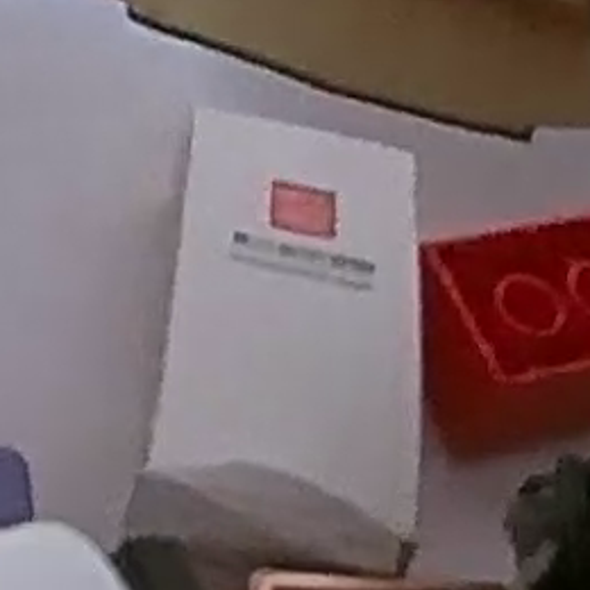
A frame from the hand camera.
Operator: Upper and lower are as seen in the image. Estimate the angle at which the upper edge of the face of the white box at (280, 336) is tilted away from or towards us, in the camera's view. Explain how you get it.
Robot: Normal (right, down, forward): [0.28, -0.63, -0.73]
Result: away by 39°
